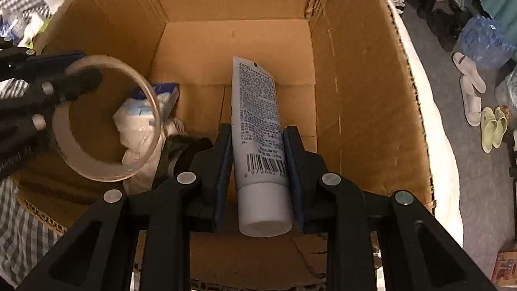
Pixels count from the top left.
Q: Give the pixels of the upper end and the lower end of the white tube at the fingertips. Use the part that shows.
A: 250,55 and 266,237
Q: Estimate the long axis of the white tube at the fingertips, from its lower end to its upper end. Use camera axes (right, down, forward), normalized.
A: x=-0.07, y=-0.80, z=0.60
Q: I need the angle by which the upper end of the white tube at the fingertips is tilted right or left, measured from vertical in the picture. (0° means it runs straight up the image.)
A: Left by 5 deg
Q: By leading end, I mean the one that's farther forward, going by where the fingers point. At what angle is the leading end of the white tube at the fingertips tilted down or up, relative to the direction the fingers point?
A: Up by 20 deg
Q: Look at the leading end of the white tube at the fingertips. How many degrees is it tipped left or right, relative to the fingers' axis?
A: Left by 4 deg
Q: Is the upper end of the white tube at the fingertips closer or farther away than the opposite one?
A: Farther away
